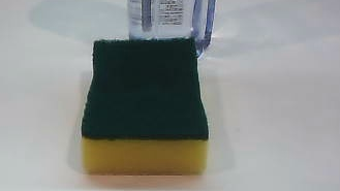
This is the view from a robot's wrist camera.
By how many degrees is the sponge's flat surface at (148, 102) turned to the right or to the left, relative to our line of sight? 1 degree to the right
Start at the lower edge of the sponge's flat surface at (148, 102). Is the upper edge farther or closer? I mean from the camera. Farther
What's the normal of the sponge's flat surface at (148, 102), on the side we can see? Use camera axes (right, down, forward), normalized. [0.03, -0.81, -0.59]
